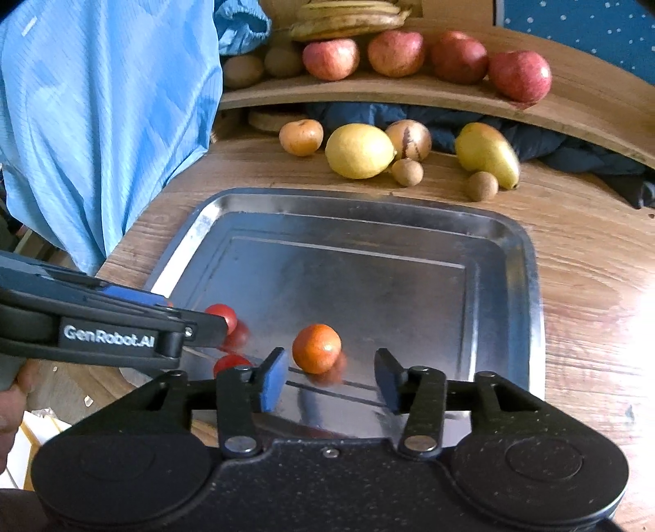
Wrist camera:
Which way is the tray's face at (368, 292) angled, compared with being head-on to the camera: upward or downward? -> up
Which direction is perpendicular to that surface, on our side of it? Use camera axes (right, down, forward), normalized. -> (-0.16, -0.59, -0.79)
